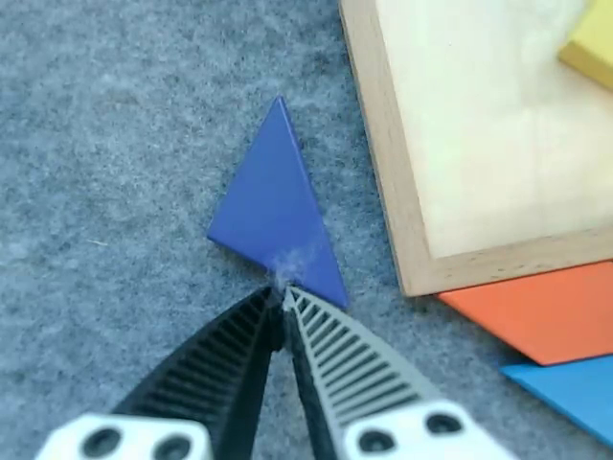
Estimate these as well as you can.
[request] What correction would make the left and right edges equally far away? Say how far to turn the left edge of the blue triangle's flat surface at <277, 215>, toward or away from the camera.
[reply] turn it 7° toward the camera
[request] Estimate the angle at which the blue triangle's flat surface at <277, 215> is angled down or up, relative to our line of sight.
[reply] 7° up
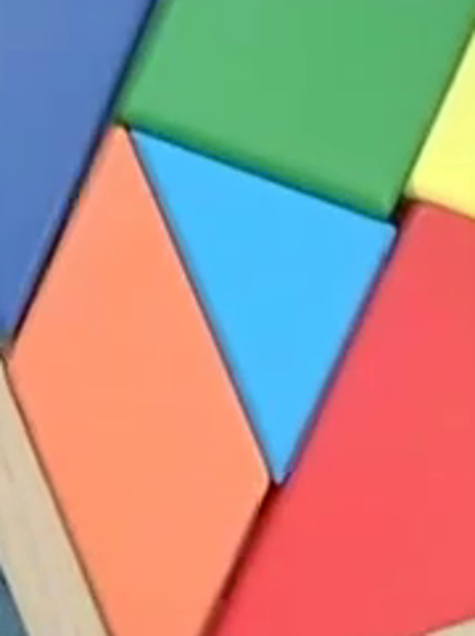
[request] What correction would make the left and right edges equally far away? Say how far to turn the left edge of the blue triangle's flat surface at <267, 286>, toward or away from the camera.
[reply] turn it 6° away from the camera
